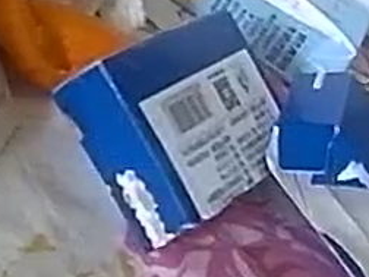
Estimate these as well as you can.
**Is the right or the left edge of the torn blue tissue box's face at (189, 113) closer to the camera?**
Left.

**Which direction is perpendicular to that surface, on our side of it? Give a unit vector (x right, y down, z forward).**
(0.73, -0.38, -0.57)

